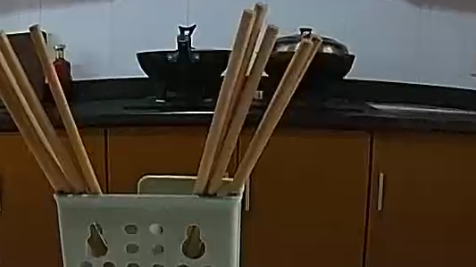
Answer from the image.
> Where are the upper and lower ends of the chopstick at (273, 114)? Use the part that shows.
(313, 36) and (233, 194)
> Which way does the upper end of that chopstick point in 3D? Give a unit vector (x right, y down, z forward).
x=0.40, y=-0.84, z=-0.36
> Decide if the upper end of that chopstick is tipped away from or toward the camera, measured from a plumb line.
toward
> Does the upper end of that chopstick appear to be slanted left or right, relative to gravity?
right
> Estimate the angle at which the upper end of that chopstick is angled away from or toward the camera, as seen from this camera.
toward by 18 degrees
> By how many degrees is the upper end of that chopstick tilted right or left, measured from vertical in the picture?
right by 27 degrees
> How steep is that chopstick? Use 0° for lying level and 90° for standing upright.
62 degrees
